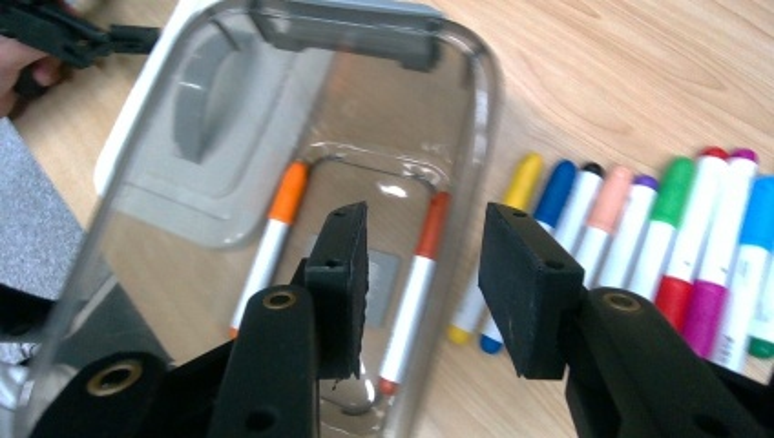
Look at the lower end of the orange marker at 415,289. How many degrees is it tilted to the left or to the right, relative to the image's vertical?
17 degrees left
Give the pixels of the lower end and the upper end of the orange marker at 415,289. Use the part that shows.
383,393 and 444,192
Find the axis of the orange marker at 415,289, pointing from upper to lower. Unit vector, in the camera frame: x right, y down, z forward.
x=-0.30, y=0.95, z=-0.12
